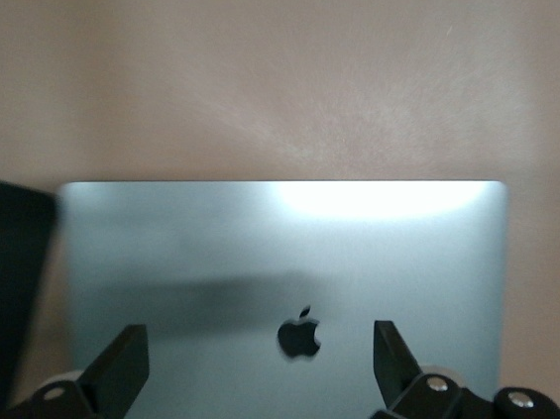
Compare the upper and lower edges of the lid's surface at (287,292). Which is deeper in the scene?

the lower edge

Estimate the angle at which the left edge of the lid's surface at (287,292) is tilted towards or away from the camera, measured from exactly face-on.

6° towards the camera

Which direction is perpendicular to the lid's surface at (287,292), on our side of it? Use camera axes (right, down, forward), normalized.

x=0.08, y=0.13, z=-0.99

